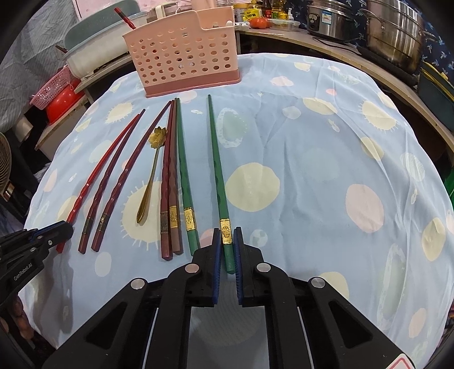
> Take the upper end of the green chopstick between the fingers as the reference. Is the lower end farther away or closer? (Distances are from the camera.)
closer
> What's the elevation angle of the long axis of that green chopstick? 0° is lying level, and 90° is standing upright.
1°
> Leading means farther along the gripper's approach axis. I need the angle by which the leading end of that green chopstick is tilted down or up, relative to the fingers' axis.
42° up
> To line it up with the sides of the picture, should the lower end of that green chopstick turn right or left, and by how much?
turn it 7° left
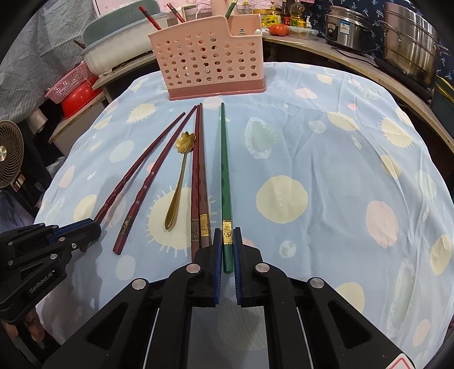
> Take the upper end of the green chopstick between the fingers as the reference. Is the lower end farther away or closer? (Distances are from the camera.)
closer
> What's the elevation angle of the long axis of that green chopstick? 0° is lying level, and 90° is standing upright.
3°
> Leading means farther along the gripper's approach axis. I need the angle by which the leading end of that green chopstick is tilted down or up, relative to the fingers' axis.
38° up
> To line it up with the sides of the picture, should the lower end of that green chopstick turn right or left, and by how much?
turn it 2° left
